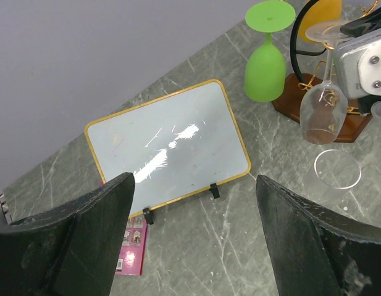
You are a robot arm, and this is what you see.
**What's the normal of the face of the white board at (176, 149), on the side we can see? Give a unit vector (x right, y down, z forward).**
x=0.04, y=0.02, z=-1.00

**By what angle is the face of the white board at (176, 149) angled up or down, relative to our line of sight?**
Down by 2 degrees.

